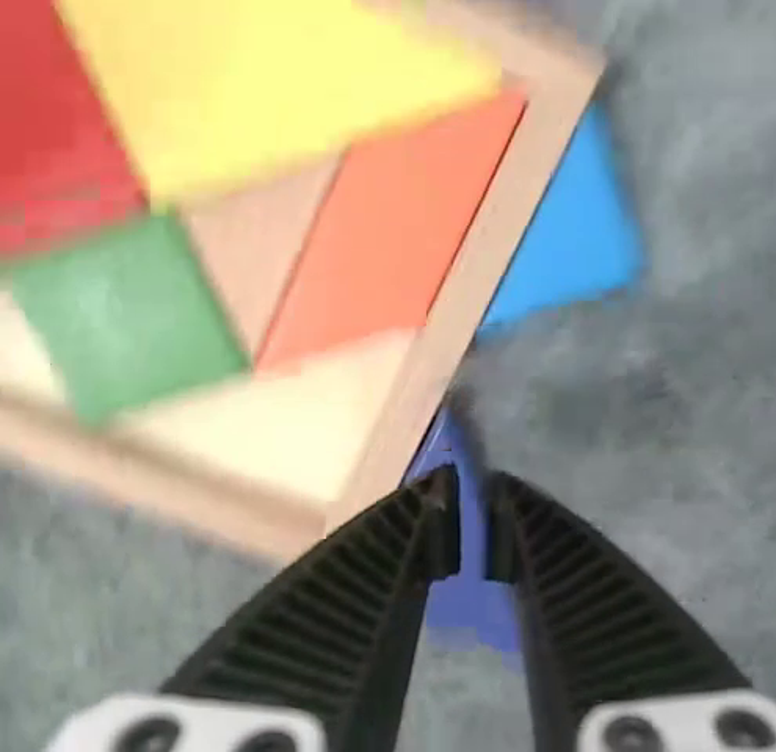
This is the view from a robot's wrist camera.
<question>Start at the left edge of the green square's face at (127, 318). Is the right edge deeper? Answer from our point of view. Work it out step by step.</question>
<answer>Normal (right, down, forward): x=-0.15, y=0.30, z=-0.94
Result: No.</answer>
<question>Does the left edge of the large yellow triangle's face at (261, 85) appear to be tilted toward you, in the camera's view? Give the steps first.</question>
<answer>Normal (right, down, forward): x=-0.12, y=0.27, z=-0.96
Result: No.</answer>
